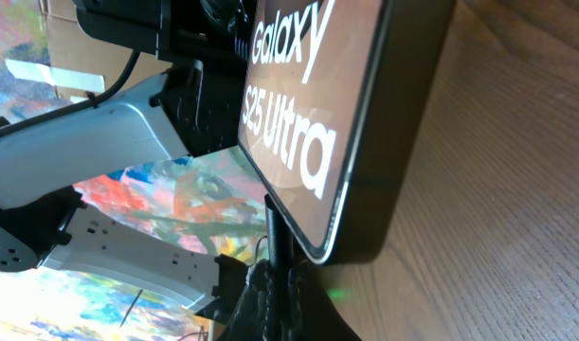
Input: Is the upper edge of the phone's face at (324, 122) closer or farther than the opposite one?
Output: Farther.
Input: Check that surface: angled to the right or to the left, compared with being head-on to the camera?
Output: Left.
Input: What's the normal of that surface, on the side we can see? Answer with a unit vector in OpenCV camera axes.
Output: [-0.93, -0.12, -0.34]
